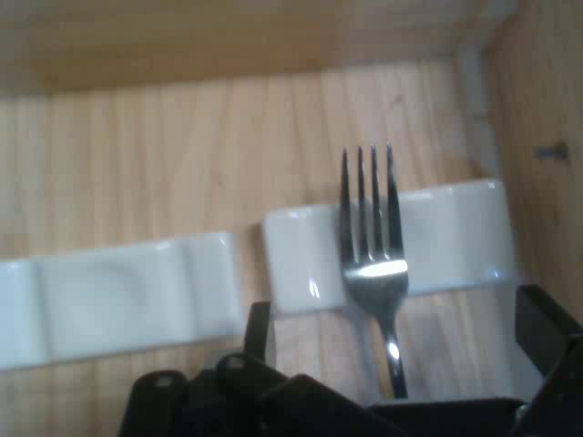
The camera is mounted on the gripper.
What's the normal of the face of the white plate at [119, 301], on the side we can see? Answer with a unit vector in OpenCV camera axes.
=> (0.06, -0.07, -1.00)
